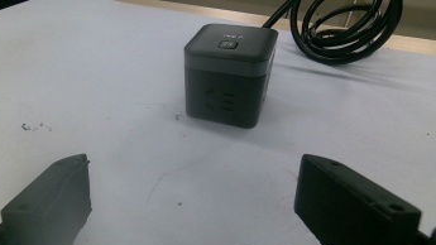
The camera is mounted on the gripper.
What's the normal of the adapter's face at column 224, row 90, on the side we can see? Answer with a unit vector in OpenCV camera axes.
(-0.26, 0.58, -0.77)
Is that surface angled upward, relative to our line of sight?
No.
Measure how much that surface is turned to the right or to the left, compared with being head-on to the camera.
16 deg left.
